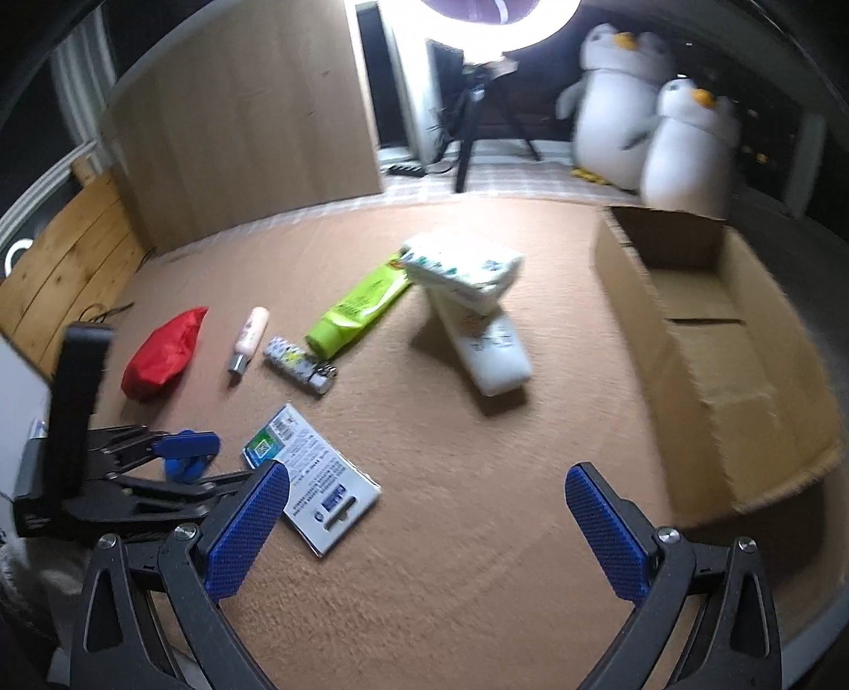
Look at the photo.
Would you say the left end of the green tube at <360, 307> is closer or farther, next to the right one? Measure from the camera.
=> Closer.
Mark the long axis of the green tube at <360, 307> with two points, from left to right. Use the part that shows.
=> <314, 352> and <407, 264>
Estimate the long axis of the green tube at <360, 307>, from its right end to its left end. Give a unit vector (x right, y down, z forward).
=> x=-0.53, y=0.65, z=-0.55
